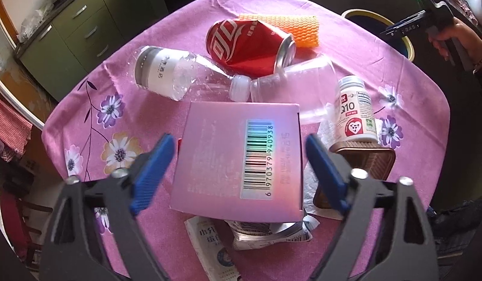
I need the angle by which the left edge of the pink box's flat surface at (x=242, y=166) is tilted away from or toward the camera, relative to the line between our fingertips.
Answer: 5° away from the camera
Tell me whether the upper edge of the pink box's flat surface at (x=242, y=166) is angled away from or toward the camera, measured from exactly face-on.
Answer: Away from the camera
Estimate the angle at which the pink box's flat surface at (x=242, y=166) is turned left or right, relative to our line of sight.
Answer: 3° left
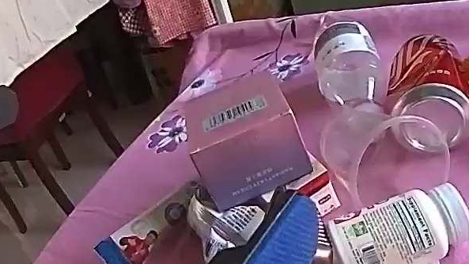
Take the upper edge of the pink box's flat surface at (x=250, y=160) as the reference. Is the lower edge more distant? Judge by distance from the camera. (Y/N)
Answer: Y
